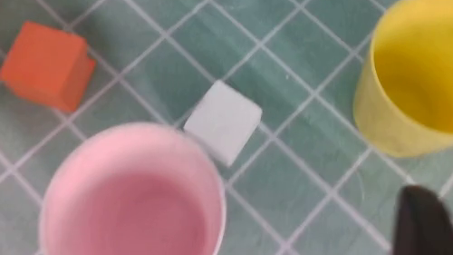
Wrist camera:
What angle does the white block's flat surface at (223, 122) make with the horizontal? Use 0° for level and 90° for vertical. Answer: 2°
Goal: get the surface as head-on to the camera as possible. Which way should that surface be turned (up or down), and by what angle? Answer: turn it 17° down
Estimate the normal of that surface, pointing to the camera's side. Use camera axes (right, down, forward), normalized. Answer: [0.06, -0.28, -0.96]
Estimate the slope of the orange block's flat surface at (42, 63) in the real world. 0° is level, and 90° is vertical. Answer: 2°
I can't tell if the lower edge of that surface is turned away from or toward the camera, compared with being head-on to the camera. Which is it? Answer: toward
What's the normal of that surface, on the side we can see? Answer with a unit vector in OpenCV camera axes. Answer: [0.07, -0.23, -0.97]
